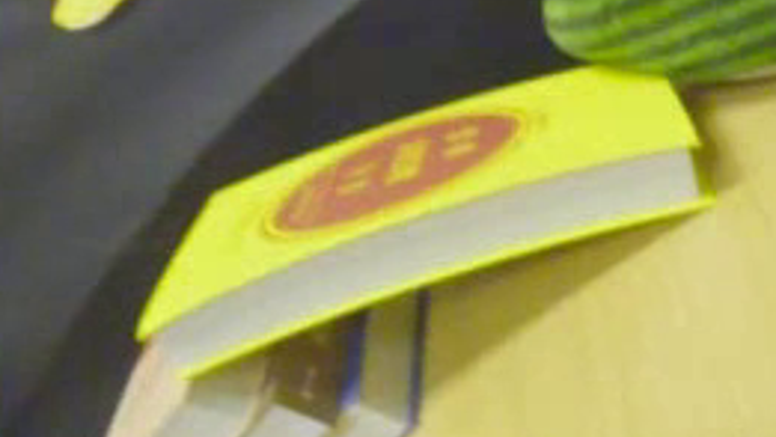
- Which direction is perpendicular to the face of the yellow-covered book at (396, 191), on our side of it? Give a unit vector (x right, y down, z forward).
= (-0.42, -0.82, -0.39)
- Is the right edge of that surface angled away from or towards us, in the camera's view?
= towards
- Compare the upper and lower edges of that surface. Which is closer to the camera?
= lower
